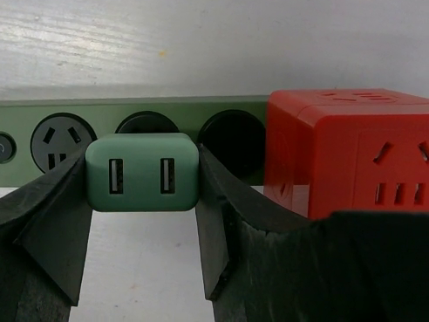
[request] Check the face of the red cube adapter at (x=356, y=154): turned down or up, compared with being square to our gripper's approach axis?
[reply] up
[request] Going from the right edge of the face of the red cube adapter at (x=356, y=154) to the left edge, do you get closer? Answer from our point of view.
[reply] yep
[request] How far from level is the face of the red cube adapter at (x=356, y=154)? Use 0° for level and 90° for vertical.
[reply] 2°
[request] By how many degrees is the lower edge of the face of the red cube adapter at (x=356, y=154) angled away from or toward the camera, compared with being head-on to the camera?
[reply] away by 13°
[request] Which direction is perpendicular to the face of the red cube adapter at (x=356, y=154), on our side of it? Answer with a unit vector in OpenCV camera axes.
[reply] [0.11, 0.23, -0.97]
